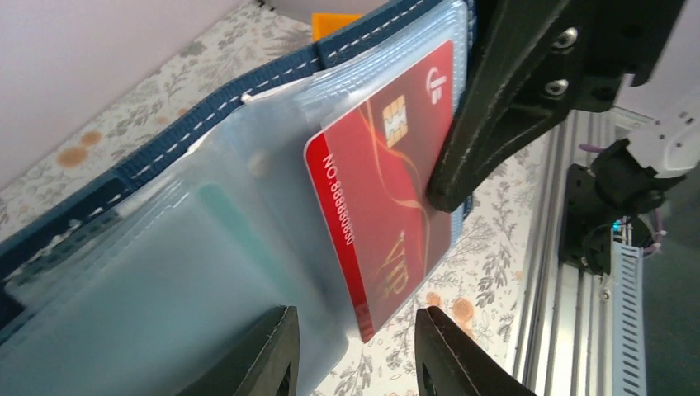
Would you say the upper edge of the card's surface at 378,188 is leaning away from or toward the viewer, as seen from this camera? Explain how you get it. Normal (right, down, forward): x=0.70, y=0.36, z=-0.61
Result: Toward.
